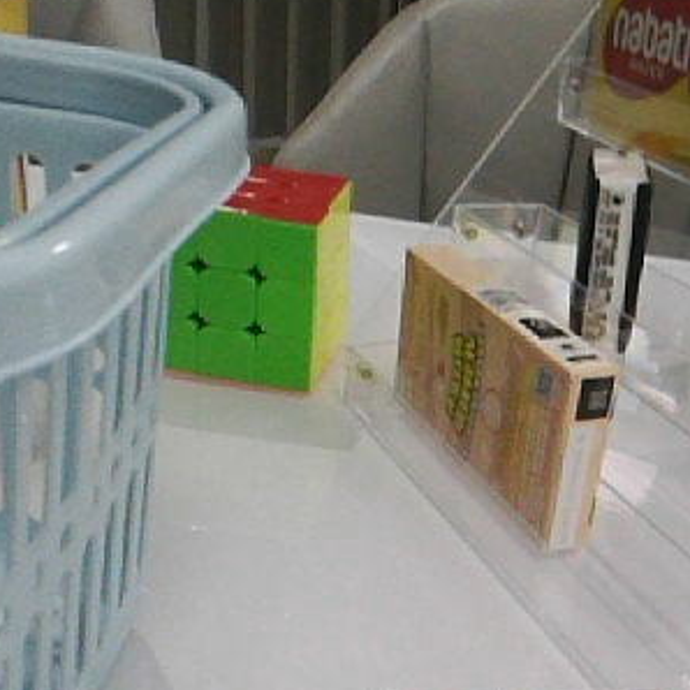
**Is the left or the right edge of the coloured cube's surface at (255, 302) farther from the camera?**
left

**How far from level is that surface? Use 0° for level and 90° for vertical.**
90 degrees

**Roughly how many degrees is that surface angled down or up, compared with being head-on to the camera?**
down by 21 degrees

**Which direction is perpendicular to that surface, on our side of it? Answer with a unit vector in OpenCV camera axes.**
x=-0.19, y=0.38, z=-0.91

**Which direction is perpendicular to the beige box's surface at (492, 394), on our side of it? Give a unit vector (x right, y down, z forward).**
x=-0.92, y=0.08, z=-0.38

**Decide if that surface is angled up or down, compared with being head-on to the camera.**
down

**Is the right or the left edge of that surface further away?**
left

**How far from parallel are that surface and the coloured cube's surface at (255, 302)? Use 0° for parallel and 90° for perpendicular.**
57 degrees

